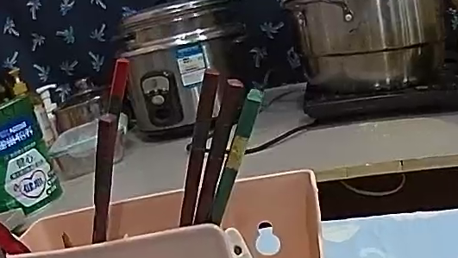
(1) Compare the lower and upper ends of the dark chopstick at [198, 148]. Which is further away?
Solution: lower
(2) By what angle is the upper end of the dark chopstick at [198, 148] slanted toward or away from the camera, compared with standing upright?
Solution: toward by 12 degrees
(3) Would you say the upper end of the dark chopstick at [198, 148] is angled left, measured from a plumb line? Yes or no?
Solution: no
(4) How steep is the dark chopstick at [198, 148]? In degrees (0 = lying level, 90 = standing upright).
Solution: 66 degrees
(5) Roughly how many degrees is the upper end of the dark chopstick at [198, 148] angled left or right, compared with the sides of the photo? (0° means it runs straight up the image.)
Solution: right by 10 degrees
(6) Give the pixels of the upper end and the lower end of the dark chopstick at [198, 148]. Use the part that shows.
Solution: [213, 70] and [185, 226]
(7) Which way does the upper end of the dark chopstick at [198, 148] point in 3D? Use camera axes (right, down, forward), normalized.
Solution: x=0.18, y=-0.90, z=-0.39
